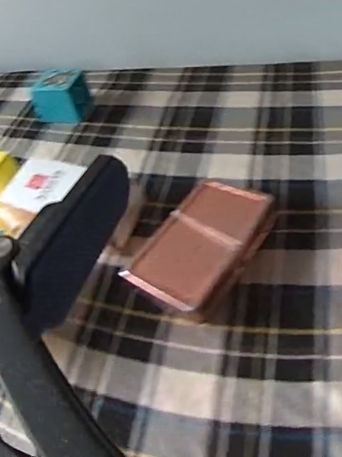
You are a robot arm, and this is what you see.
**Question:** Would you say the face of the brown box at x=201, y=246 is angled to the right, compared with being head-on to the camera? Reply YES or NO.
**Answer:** NO

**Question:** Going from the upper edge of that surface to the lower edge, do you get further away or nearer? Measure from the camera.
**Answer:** nearer

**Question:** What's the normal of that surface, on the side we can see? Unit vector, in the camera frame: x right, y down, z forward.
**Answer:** x=-0.26, y=-0.61, z=-0.75

